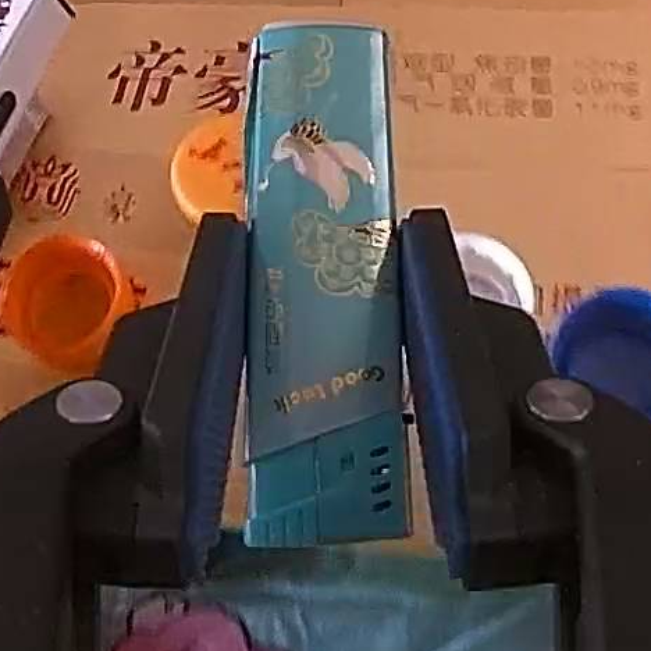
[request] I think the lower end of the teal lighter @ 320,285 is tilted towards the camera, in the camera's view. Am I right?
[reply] Yes.
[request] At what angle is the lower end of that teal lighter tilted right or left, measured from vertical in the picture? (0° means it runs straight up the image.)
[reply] Right by 1°.
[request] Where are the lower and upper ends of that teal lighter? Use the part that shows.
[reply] 326,545 and 315,23
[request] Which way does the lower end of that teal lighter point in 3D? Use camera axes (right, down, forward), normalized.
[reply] (0.02, 0.98, -0.18)
